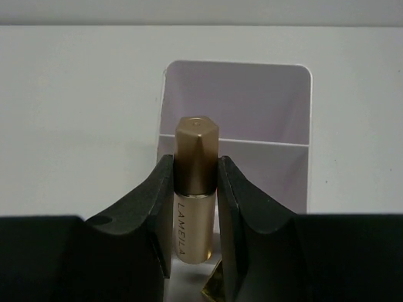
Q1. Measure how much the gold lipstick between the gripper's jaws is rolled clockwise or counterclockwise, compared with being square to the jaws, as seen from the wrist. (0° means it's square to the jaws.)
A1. CW by 1°

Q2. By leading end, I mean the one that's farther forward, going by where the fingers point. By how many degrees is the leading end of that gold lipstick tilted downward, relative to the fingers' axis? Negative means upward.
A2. -59

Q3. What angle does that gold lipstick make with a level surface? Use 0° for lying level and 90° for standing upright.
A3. 54°

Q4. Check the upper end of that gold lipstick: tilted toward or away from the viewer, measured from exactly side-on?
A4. Toward

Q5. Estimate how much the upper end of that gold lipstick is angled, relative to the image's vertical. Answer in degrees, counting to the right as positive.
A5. 1

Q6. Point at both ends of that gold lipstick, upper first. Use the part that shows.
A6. (x=196, y=116) and (x=194, y=263)

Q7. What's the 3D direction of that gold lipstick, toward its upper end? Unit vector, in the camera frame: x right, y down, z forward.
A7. [0.02, -0.91, -0.41]

